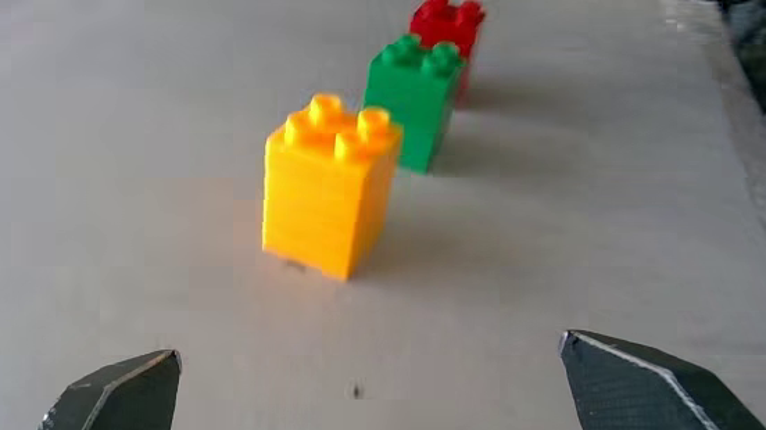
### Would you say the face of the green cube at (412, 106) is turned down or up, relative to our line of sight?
down

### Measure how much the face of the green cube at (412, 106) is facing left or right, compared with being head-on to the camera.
10° left

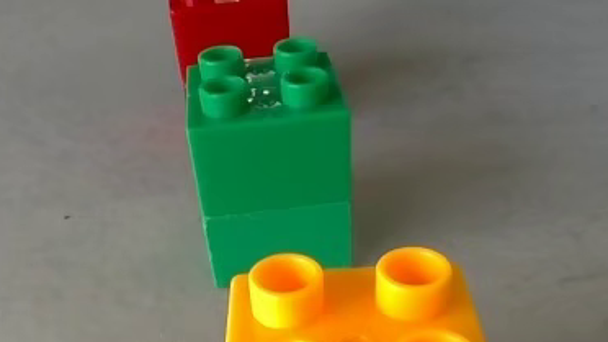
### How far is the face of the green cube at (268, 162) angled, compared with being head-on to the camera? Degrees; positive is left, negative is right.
-4

